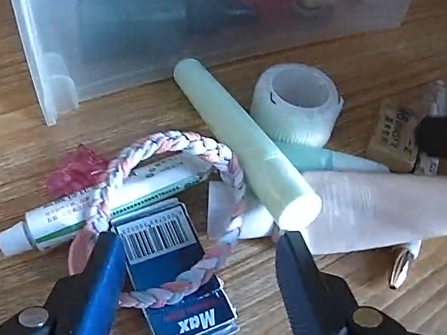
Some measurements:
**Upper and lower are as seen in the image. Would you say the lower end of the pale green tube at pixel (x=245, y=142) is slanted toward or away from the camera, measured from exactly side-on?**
Toward.

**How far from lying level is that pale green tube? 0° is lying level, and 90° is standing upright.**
15°.

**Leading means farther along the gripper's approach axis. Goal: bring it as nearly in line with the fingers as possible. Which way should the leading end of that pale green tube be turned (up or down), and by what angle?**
Turn it 19° down.

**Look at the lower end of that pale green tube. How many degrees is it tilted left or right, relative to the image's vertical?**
39° right.

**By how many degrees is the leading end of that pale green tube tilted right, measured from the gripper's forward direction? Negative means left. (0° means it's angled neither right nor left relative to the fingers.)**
-21

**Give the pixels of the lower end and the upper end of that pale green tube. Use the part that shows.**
(x=311, y=223) and (x=179, y=62)

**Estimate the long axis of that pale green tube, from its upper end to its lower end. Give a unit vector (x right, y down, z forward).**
x=0.40, y=0.58, z=-0.71

